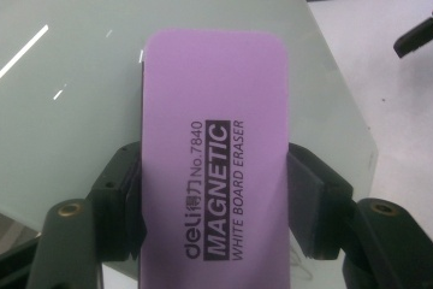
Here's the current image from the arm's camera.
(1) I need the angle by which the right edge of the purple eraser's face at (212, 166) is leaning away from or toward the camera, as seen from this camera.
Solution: away from the camera by 10 degrees
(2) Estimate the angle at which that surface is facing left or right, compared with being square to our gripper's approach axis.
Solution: right by 4 degrees
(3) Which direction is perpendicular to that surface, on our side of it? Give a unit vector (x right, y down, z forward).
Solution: (0.19, -0.08, -0.98)
